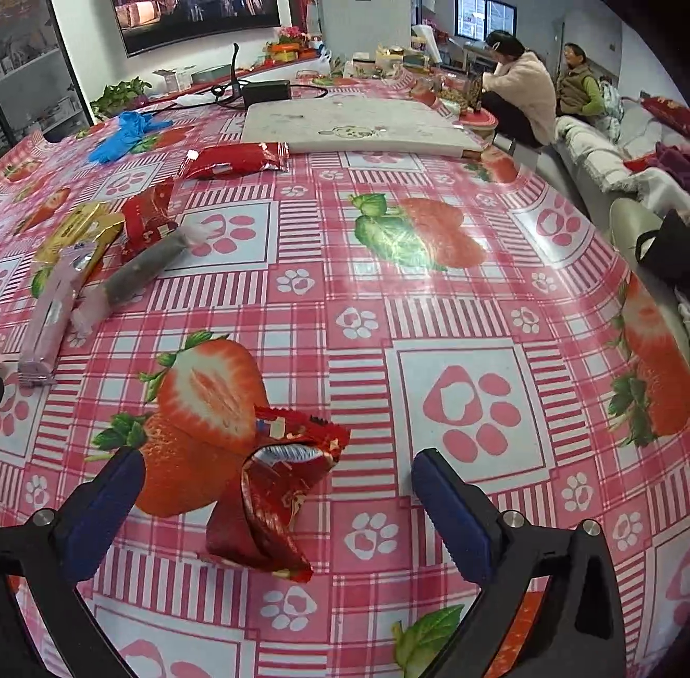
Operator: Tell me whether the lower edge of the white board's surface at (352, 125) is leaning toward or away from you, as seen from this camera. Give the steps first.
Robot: Normal (right, down, forward): (0.06, -0.55, -0.83)
Result: toward
